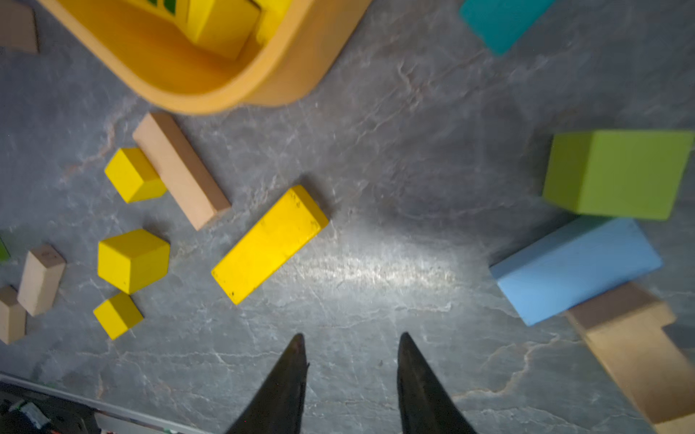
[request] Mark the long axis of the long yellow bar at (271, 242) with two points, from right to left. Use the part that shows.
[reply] (314, 200) and (222, 291)
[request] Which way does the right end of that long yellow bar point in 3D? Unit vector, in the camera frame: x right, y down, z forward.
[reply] [0.72, -0.60, -0.35]
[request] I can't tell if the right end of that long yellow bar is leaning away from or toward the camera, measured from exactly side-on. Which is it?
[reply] toward the camera
